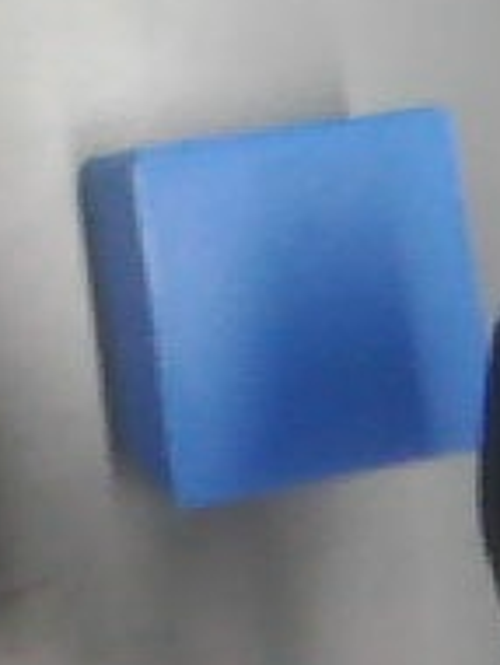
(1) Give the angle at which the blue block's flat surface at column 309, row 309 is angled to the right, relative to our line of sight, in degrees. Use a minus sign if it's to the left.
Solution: 18
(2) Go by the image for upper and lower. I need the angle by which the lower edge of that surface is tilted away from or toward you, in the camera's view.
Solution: away from me by 3°
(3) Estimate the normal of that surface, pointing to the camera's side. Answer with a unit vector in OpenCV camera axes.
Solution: x=0.28, y=0.06, z=-0.96
